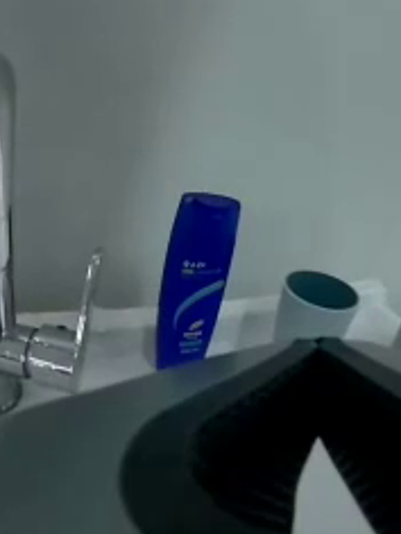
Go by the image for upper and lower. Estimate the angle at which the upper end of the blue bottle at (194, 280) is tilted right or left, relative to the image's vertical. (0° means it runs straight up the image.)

right by 13 degrees

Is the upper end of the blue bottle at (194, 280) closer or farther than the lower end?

closer

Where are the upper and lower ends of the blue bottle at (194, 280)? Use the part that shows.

(215, 194) and (175, 371)

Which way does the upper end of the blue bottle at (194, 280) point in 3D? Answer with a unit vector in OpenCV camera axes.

[0.20, -0.88, -0.43]

